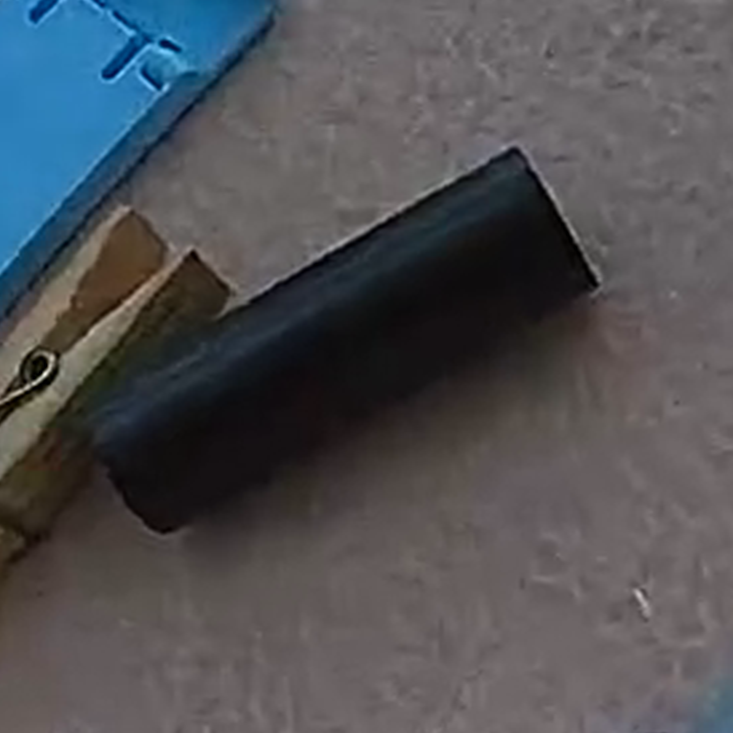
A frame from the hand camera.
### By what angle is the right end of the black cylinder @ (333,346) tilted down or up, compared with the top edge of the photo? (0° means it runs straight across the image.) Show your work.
Ends: right (563,211); left (105,487)
Result: up by 31 deg

